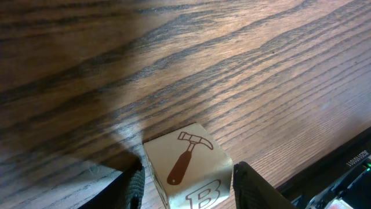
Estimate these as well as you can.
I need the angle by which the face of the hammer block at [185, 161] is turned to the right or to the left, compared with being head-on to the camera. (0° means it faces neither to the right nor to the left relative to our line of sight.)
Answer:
7 deg to the left.
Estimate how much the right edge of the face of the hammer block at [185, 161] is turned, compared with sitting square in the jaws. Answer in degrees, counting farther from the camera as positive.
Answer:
-5
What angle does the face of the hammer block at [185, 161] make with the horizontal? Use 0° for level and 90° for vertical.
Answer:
87 deg.
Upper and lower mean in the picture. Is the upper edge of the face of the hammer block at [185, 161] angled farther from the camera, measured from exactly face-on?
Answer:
Yes.
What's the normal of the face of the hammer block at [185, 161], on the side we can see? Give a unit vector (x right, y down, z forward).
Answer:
(-0.09, -0.84, -0.53)
